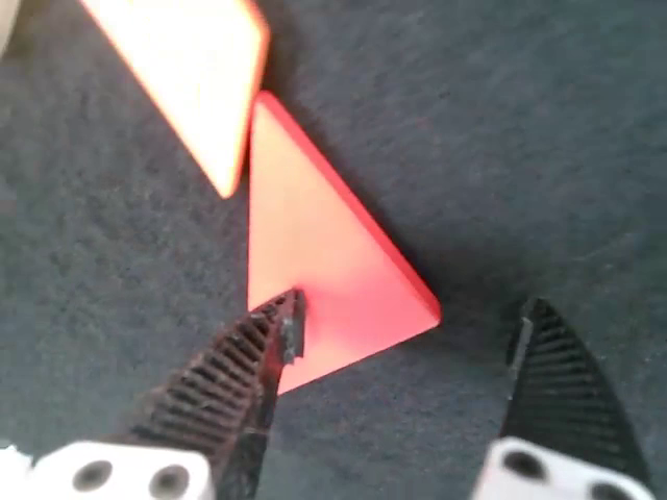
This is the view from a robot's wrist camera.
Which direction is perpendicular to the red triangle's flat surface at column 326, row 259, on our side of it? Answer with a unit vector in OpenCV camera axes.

[-0.20, 0.56, -0.80]

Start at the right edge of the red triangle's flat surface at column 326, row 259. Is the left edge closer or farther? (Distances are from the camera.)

Farther

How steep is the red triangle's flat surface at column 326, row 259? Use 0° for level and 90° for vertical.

5 deg

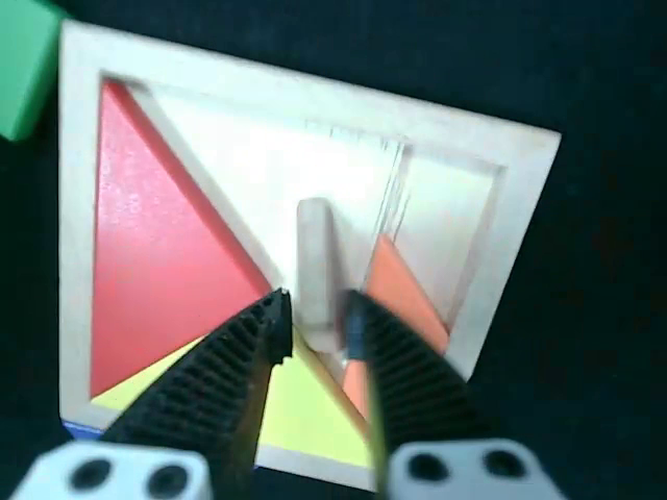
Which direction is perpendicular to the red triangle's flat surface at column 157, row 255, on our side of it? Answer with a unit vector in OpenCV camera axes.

[-0.03, 0.37, -0.93]

